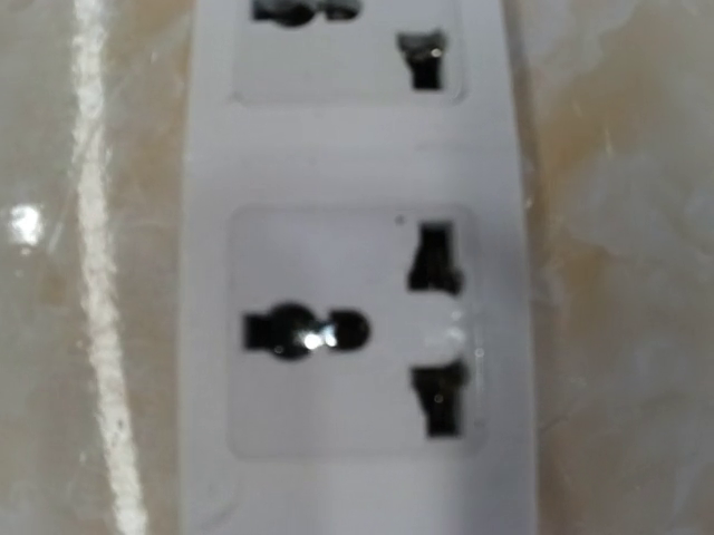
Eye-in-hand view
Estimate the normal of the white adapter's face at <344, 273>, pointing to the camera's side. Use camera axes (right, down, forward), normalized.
(0.05, -0.19, -0.98)

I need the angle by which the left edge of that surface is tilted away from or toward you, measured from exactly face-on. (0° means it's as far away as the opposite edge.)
2 deg toward me

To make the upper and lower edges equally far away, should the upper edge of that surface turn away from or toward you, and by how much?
Turn it 10 deg toward me

